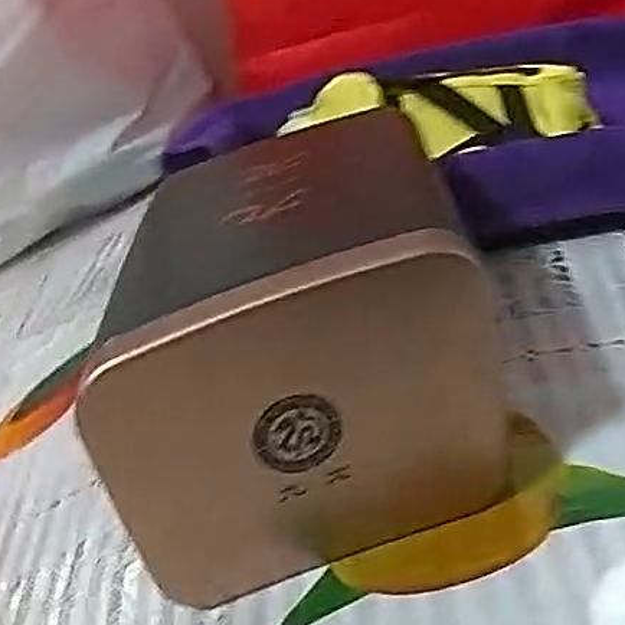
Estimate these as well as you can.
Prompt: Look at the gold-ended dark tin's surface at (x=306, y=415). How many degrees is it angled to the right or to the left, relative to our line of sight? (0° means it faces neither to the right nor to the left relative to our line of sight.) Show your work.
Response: Normal (right, down, forward): (0.06, 0.39, -0.92)
Result: 5 degrees to the right.

